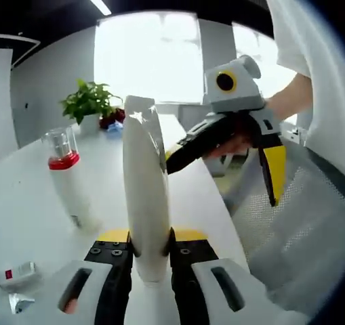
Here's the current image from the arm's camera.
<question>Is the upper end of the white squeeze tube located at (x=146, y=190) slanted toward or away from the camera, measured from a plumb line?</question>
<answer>away</answer>
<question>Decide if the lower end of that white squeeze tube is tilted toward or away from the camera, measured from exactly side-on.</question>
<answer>away</answer>
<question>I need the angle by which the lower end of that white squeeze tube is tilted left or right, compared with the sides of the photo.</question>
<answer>4° right</answer>
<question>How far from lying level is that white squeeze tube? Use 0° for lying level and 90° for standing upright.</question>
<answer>74°</answer>
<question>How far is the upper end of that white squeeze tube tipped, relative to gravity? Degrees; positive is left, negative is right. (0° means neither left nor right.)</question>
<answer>2</answer>
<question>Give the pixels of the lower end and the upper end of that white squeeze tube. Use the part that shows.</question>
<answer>(x=153, y=283) and (x=139, y=95)</answer>
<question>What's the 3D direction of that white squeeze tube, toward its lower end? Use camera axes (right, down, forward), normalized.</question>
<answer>(0.04, 0.99, 0.16)</answer>
